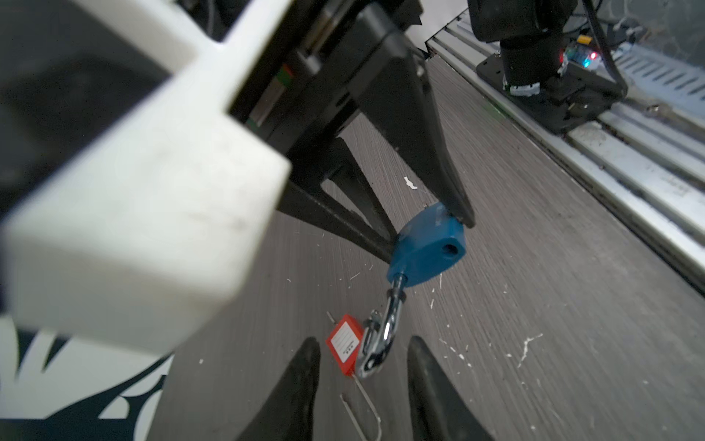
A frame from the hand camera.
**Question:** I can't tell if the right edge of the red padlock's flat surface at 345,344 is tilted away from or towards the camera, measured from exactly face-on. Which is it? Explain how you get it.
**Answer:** Normal (right, down, forward): (-0.57, -0.49, -0.66)
Result: towards

